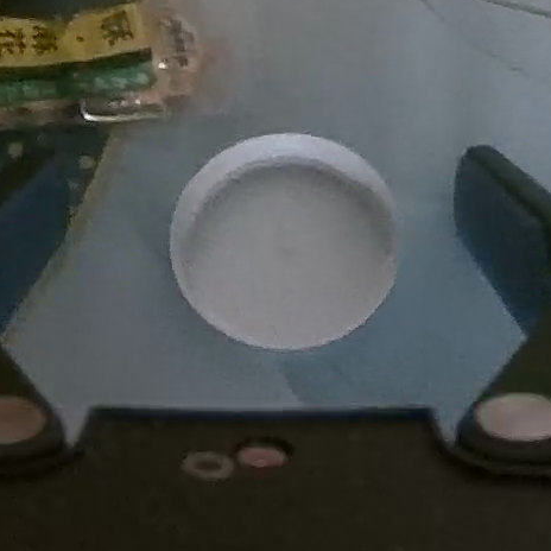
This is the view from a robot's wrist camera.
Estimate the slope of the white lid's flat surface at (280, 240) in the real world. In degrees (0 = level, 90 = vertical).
19 degrees
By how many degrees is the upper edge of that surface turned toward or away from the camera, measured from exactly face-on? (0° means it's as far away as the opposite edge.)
Toward by 1 degree
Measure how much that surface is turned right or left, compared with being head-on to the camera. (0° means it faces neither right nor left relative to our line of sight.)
Left by 1 degree
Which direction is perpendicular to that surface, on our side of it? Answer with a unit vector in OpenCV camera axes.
x=-0.02, y=0.05, z=-1.00
